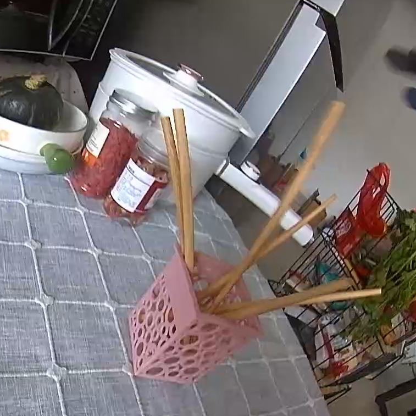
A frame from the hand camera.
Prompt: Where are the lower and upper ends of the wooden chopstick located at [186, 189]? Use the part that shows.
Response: [188, 271] and [177, 108]

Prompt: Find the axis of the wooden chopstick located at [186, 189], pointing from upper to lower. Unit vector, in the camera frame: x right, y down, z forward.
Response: [-0.01, 0.97, 0.23]

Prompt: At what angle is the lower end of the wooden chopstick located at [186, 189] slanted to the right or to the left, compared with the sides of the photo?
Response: 4 degrees right

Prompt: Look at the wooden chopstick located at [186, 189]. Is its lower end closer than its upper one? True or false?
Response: false

